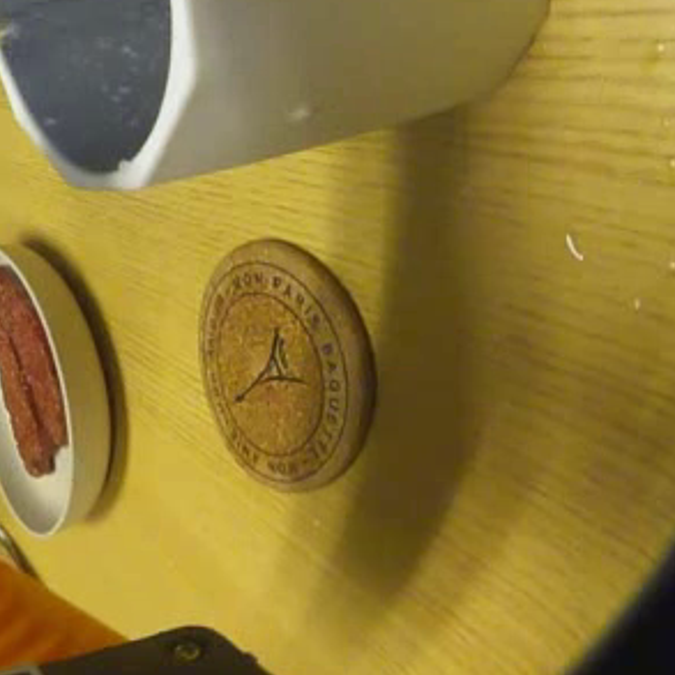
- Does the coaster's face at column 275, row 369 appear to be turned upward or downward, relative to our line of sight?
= Down
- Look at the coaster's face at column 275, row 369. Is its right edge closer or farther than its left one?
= Closer
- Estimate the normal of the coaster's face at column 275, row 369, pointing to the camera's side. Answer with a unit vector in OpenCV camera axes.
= [-0.74, 0.23, -0.63]
